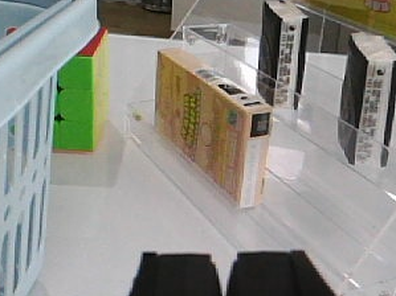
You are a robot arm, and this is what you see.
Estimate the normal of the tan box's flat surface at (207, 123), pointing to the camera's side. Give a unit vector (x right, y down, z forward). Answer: (-0.88, 0.15, -0.45)
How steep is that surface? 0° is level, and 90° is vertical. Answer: 90°
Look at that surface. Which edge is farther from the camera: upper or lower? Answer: lower
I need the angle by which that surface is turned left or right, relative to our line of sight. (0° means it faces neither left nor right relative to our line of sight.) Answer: left by 62°
